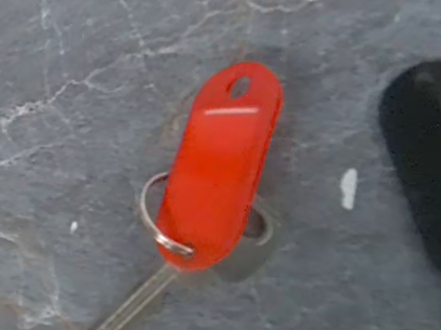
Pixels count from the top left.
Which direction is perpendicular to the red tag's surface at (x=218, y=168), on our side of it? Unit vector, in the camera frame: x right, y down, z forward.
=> x=-0.43, y=-0.43, z=-0.79
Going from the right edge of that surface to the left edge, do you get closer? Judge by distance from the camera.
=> No
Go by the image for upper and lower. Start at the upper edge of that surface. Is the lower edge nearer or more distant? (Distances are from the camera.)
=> Nearer
